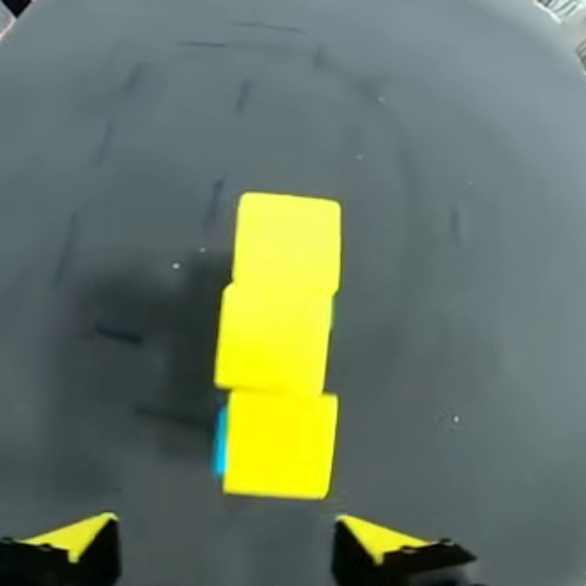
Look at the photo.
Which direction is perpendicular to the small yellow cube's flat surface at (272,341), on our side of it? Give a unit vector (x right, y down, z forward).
x=0.07, y=-0.26, z=-0.96
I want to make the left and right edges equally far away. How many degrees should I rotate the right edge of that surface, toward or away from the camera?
turn it toward the camera by 1 degree
